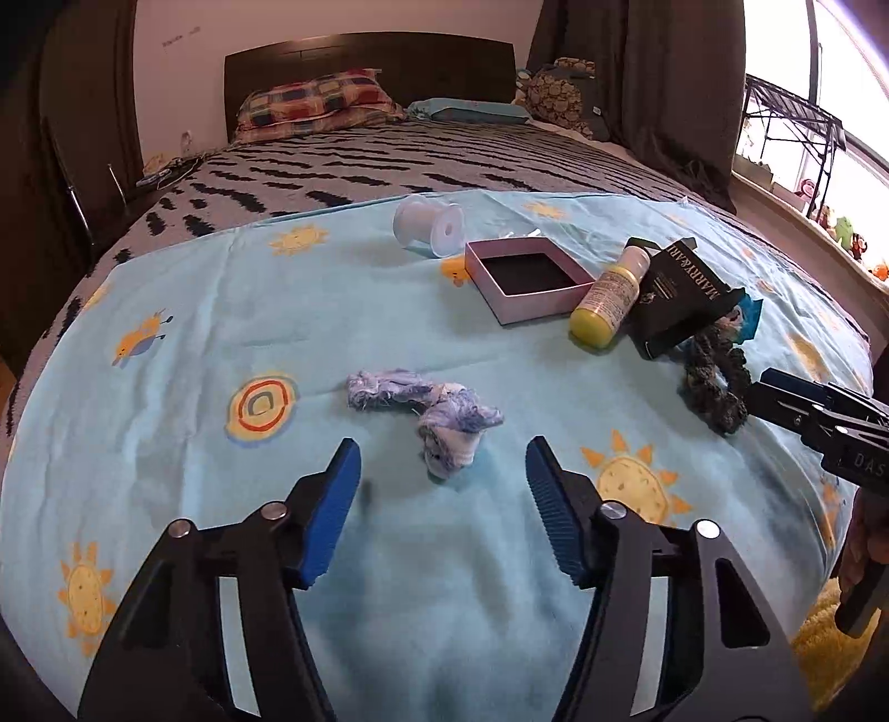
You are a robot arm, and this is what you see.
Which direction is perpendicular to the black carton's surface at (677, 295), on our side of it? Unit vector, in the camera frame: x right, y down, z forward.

x=-0.68, y=-0.52, z=-0.52

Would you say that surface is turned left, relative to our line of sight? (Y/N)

Y

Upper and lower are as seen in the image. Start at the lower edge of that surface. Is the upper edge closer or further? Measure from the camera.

Further

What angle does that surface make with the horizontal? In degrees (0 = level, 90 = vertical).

45°

